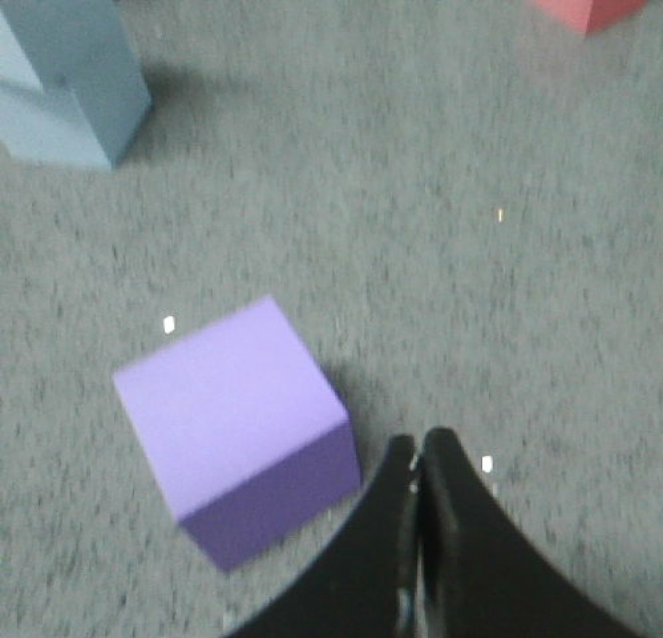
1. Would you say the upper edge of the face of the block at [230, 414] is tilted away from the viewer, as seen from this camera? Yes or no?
Yes.
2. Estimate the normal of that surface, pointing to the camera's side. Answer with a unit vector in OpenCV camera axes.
[-0.09, -0.55, -0.83]
